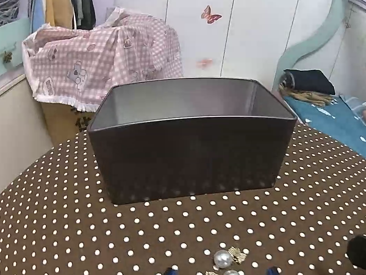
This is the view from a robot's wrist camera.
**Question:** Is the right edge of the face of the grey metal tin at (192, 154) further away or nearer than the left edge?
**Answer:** Further away

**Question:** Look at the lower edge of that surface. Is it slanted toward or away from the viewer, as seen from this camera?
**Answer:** Away from the viewer

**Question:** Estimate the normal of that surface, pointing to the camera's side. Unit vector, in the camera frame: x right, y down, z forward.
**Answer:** x=0.10, y=0.53, z=-0.84

